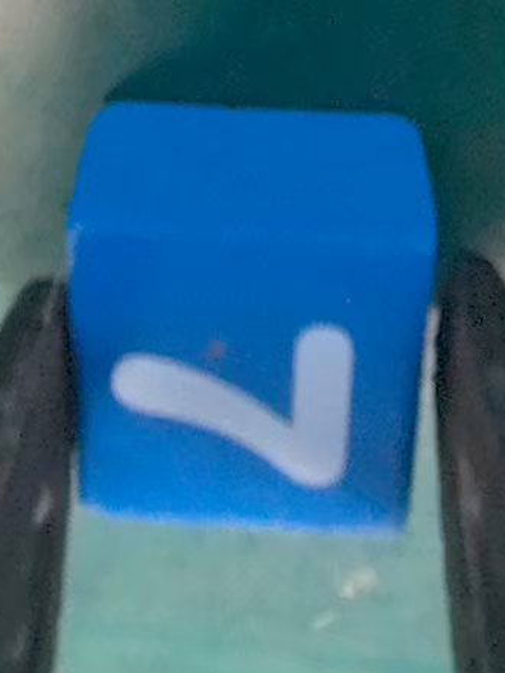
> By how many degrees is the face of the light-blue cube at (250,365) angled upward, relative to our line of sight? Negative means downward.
-40
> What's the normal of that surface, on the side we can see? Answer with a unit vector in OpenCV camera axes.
x=-0.01, y=0.63, z=-0.78
